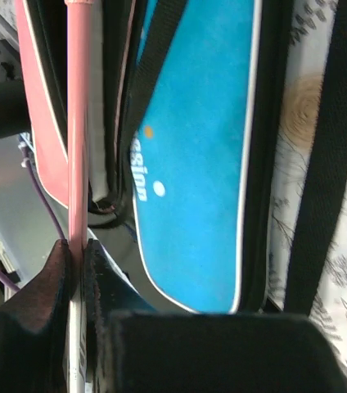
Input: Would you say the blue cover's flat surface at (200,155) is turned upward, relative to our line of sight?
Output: No.
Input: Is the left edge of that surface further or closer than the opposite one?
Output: Further.
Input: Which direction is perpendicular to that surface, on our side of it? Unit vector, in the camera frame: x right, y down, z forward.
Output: (-0.64, 0.31, -0.71)
